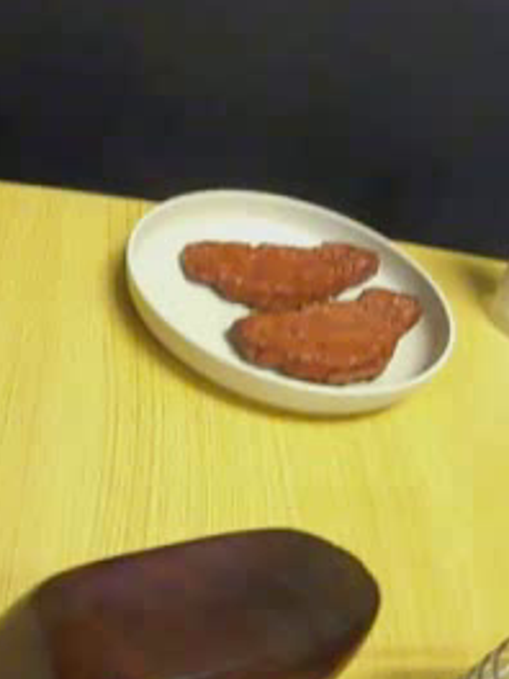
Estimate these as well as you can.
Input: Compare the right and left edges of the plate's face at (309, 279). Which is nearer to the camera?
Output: Left.
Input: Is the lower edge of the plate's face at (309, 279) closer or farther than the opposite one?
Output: Closer.
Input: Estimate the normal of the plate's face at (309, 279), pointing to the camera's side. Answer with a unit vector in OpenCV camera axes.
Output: [0.24, -0.75, -0.61]
